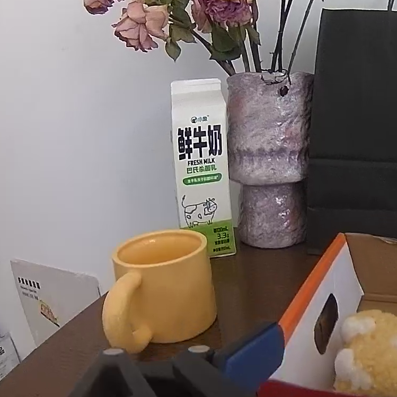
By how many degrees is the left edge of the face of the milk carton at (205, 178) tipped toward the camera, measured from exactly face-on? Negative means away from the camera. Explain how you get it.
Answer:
Normal (right, down, forward): (0.11, 0.19, -0.98)
Result: 7
